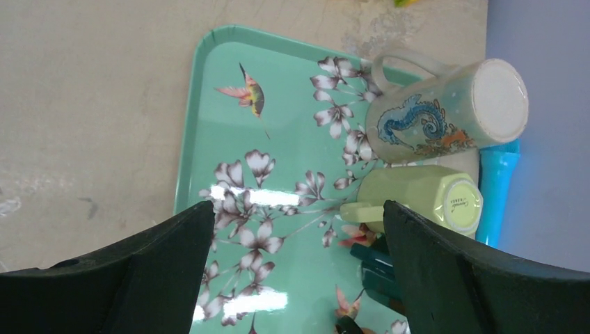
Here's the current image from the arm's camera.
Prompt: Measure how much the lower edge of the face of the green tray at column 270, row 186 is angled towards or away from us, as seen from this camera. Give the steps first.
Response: Normal (right, down, forward): [0.33, -0.06, -0.94]
Result: 0 degrees

